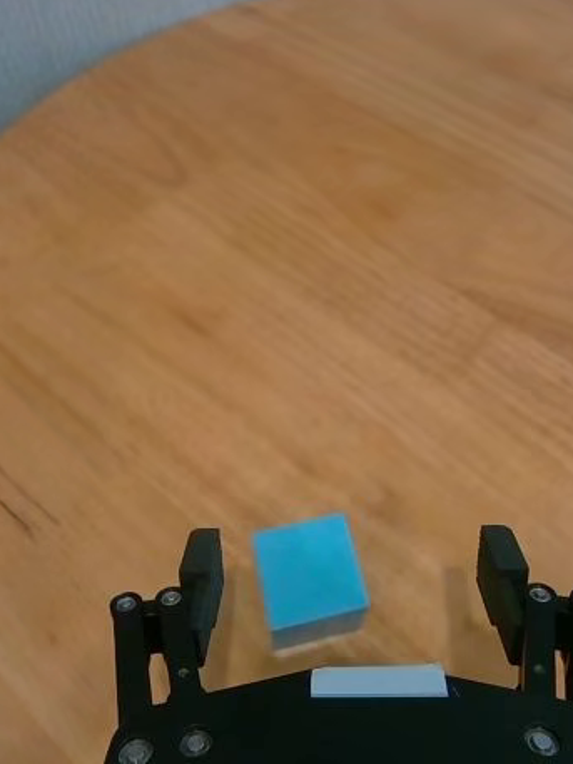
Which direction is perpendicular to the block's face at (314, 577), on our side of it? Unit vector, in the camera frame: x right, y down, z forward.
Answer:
x=-0.01, y=-0.51, z=-0.86
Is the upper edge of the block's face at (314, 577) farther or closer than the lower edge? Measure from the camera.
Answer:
Farther
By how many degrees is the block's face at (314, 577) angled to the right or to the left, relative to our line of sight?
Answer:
Right by 2 degrees
